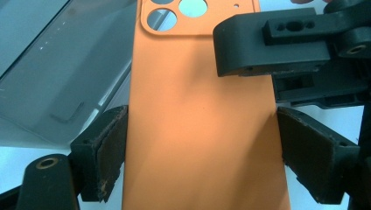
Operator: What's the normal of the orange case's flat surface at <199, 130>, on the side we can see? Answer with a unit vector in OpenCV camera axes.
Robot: [-0.01, -0.21, -0.98]
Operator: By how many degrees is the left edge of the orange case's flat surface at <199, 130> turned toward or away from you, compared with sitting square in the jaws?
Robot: 0°.
